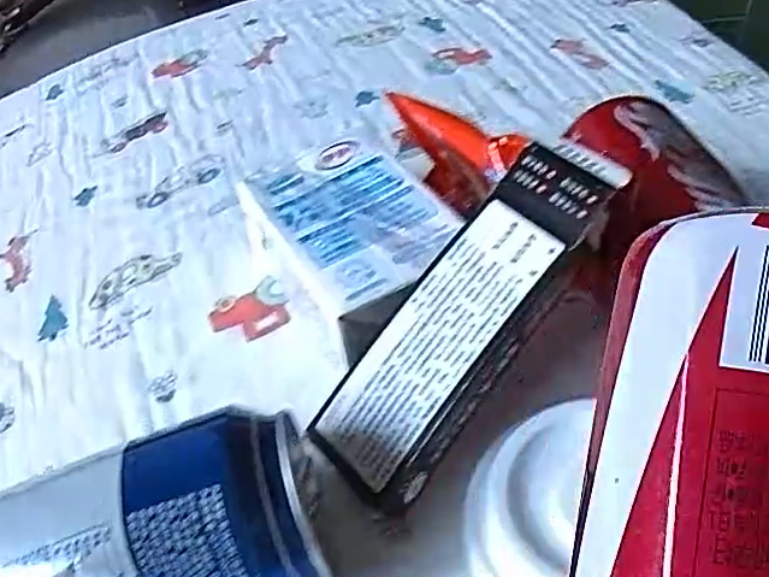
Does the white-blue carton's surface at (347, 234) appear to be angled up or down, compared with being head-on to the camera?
Up.

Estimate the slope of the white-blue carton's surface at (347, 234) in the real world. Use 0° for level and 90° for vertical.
1°.

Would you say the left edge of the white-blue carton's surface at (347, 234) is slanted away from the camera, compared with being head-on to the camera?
Yep.

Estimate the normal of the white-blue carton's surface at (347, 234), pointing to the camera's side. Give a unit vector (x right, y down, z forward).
[-0.15, -0.74, -0.66]

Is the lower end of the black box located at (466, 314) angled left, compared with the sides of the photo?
Yep.

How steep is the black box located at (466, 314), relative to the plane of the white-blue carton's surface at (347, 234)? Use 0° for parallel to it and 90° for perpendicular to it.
32°.

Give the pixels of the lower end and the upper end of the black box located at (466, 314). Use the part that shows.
(350, 491) and (597, 148)

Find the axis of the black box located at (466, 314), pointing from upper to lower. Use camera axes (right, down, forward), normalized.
[-0.59, 0.81, 0.02]

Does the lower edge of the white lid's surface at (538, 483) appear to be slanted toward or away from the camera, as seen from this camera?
Toward the camera.

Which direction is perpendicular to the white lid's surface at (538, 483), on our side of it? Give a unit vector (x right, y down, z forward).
[-0.11, -0.69, -0.71]

